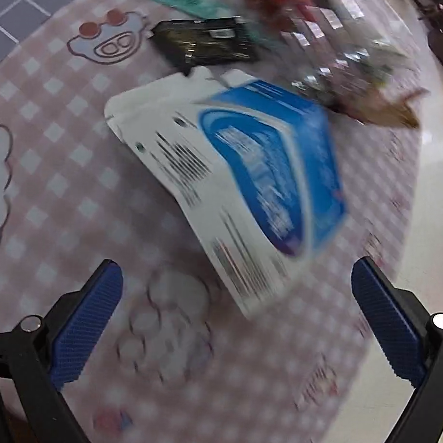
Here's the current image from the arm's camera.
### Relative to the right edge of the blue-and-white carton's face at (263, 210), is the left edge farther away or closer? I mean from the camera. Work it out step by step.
Normal (right, down, forward): [0.52, 0.14, -0.84]
Result: Closer.

